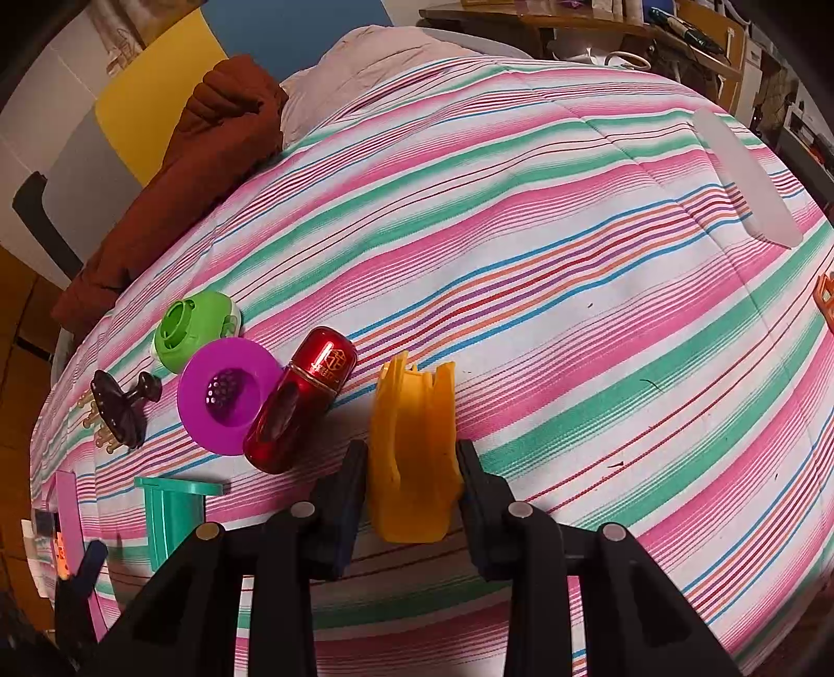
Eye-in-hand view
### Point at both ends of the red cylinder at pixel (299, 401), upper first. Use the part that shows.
(341, 334) and (260, 470)

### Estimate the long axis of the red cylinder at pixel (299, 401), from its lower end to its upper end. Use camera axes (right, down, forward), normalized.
(0.52, -0.83, 0.22)

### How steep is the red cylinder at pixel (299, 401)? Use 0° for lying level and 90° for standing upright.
1°

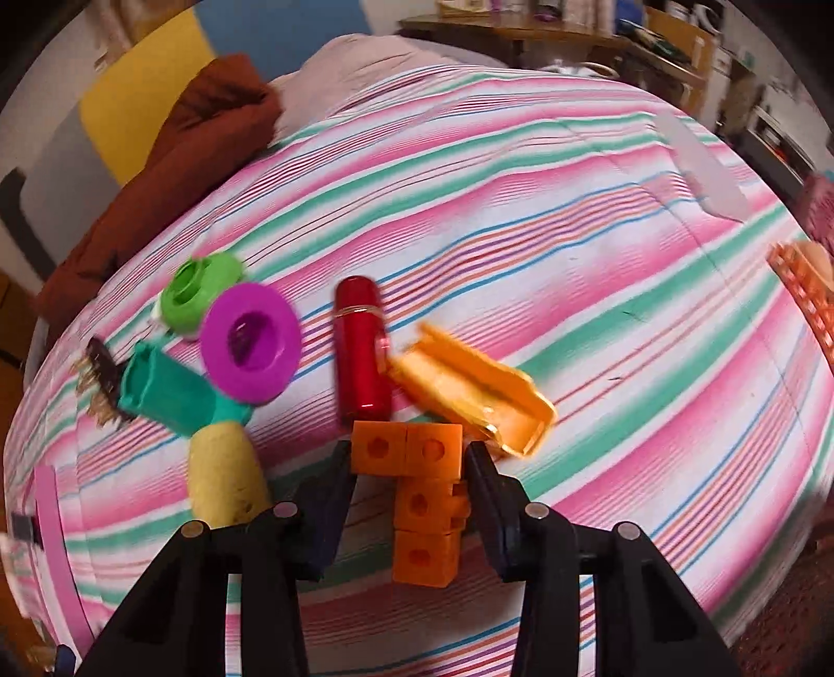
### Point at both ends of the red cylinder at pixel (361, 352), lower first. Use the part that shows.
(367, 429) and (356, 275)

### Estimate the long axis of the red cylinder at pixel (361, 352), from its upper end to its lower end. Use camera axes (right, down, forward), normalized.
(0.12, 0.91, -0.39)

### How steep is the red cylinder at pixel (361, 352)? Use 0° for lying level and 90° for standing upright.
4°

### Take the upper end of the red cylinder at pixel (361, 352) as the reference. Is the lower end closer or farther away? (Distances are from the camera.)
Closer

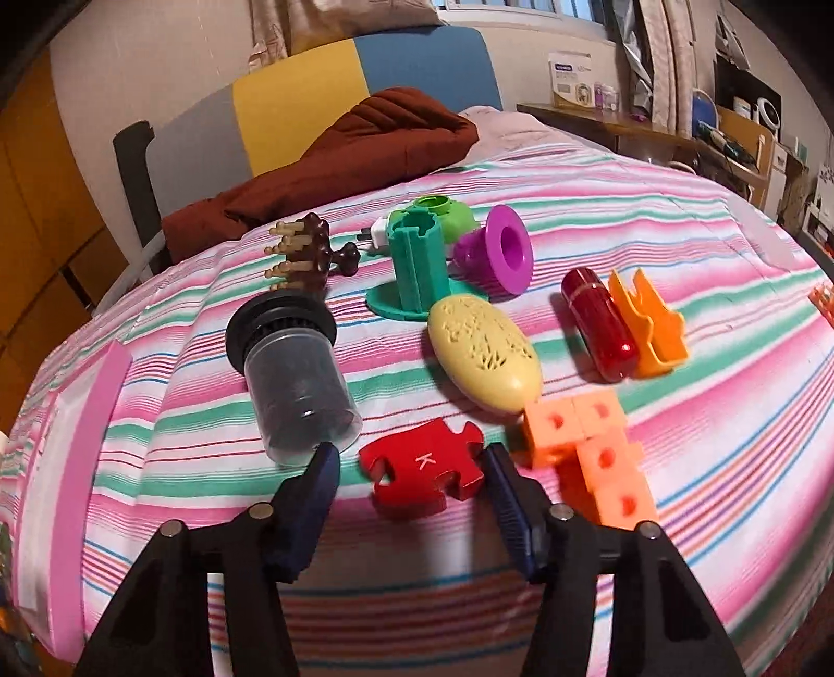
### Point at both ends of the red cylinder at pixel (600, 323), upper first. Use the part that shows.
(573, 269) and (624, 378)

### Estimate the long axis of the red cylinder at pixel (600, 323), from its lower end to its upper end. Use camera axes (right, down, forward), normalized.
(-0.04, -0.78, 0.63)

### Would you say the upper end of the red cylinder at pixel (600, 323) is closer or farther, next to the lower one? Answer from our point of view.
Farther

